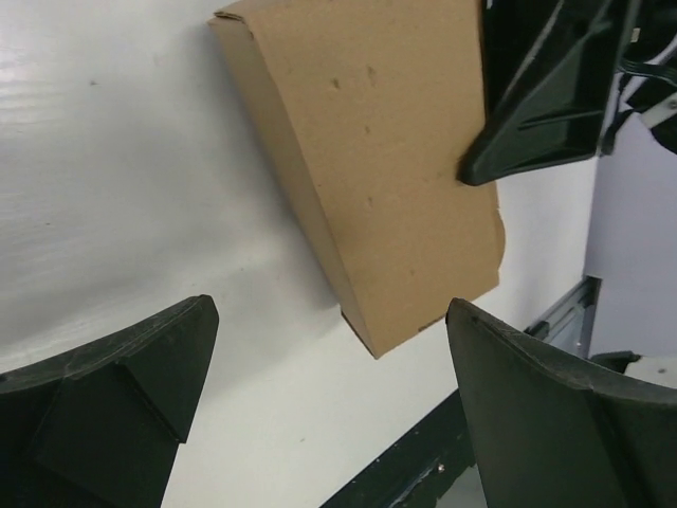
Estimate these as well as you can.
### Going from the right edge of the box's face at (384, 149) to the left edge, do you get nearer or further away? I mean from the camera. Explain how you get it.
Normal (right, down, forward): [0.42, 0.44, -0.79]
Result: nearer

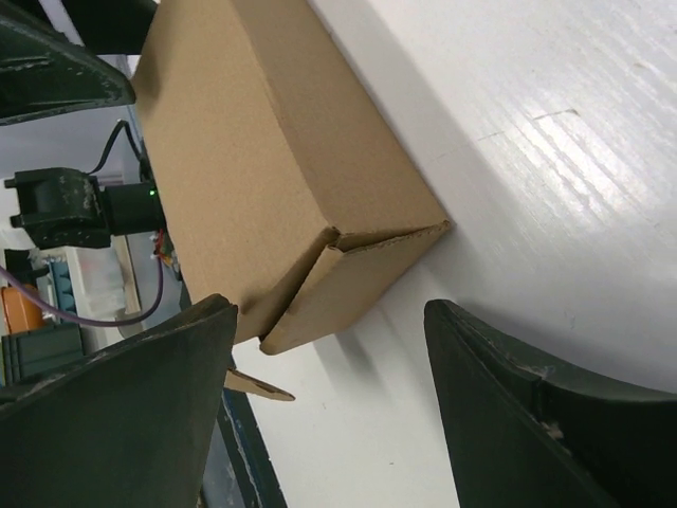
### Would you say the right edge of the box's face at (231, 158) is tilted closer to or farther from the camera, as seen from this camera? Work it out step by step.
Normal (right, down, forward): [-0.72, 0.01, -0.69]
Result: closer to the camera

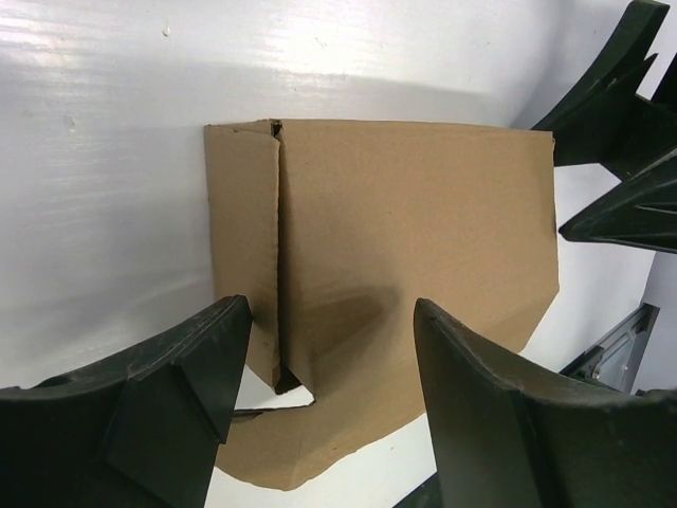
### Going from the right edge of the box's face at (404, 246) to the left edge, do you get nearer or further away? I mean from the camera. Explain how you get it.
Normal (right, down, forward): [0.63, 0.10, -0.77]
Result: nearer

